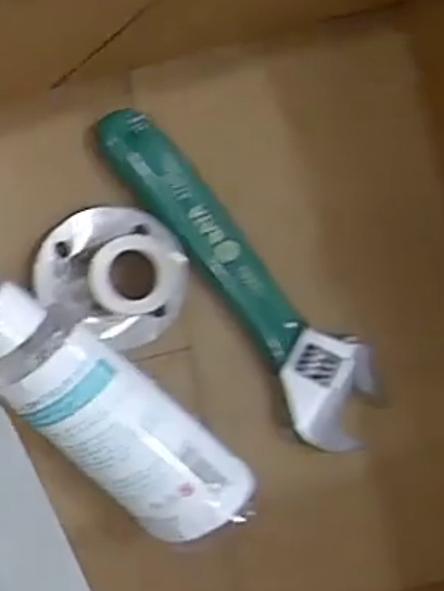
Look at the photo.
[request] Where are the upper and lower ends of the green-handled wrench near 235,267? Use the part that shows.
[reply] 107,113 and 370,443
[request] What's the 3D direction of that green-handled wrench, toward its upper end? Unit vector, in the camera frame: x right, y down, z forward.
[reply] [-0.54, -0.79, -0.29]
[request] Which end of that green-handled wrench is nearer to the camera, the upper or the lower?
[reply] Upper
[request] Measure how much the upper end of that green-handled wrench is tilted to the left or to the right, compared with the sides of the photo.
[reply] Left by 39°
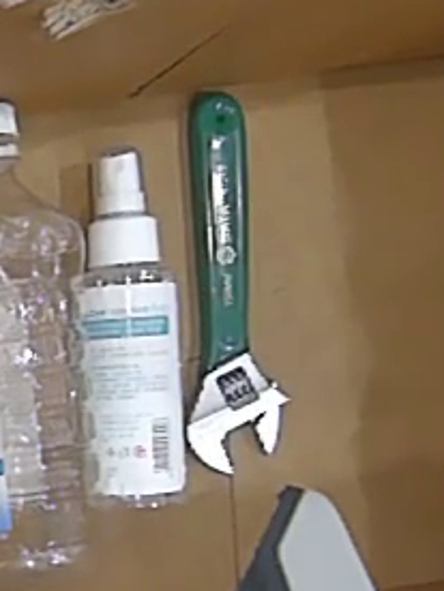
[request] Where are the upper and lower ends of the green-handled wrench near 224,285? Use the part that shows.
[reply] 211,92 and 234,472
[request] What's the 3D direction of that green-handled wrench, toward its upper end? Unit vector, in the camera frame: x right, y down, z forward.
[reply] [-0.08, -1.00, -0.02]
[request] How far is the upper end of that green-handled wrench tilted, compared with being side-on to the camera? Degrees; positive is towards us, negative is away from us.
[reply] 1
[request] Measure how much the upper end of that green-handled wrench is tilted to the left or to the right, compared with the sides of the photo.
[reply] Left by 4°
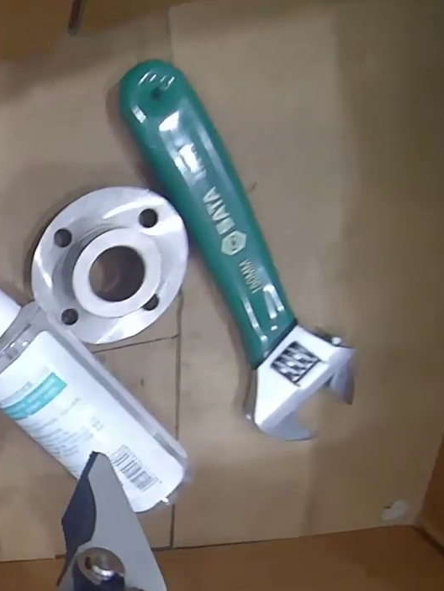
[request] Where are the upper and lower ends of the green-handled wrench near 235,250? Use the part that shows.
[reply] 135,66 and 318,435
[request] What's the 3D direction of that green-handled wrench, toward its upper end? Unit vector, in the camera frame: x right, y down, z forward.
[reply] [-0.42, -0.83, -0.36]
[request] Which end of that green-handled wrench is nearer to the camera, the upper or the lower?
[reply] Upper
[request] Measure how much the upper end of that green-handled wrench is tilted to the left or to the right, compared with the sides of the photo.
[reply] Left by 26°
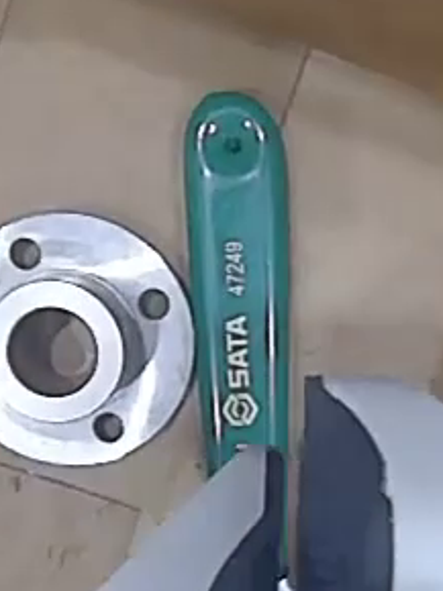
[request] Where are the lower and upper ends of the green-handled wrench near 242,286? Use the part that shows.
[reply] 248,470 and 235,92
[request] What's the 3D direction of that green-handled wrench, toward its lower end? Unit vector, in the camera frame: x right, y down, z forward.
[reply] [0.03, 1.00, 0.06]
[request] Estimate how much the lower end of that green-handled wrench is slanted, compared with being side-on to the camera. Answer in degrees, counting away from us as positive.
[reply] 3
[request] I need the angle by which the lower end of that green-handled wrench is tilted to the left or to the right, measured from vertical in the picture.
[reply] Right by 2°
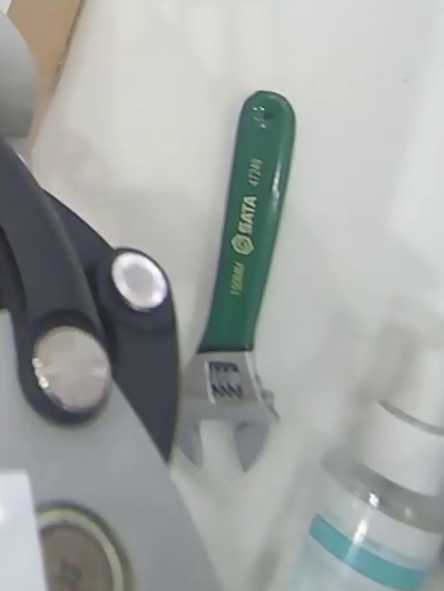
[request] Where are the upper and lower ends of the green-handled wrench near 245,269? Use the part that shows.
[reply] 269,91 and 207,470
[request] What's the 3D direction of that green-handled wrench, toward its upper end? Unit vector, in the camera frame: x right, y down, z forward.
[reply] [0.24, -0.96, -0.17]
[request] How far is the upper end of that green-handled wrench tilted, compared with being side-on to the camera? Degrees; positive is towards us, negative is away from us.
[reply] 8
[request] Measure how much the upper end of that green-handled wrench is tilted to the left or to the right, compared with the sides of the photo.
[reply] Right by 9°
